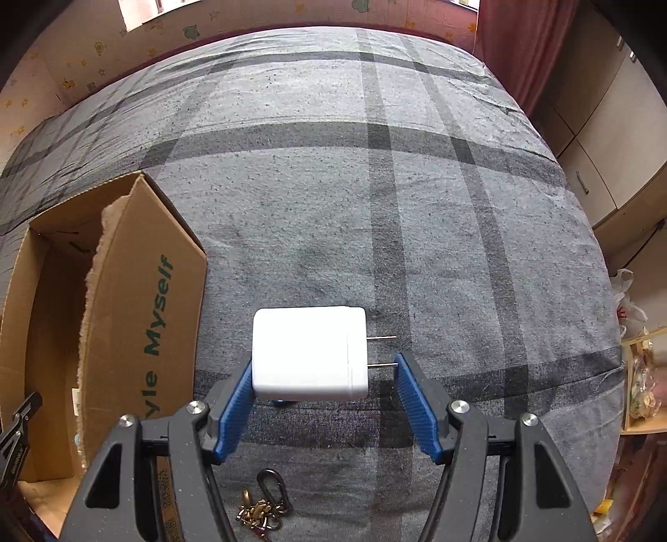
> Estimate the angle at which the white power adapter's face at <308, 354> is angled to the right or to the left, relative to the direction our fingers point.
To the left by 1 deg
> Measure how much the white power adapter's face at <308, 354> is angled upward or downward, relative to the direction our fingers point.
Upward by 37 deg
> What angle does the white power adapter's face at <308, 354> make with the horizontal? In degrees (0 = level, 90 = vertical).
4 deg
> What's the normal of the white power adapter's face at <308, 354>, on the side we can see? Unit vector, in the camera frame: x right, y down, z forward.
[0.00, -0.44, -0.90]
